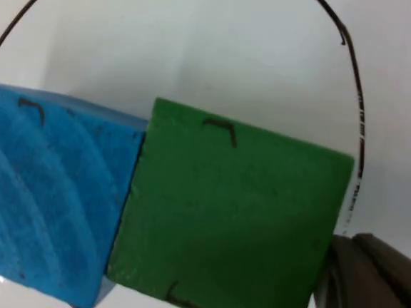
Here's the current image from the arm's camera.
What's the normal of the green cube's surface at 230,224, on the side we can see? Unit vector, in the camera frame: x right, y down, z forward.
(-0.12, 0.02, -0.99)
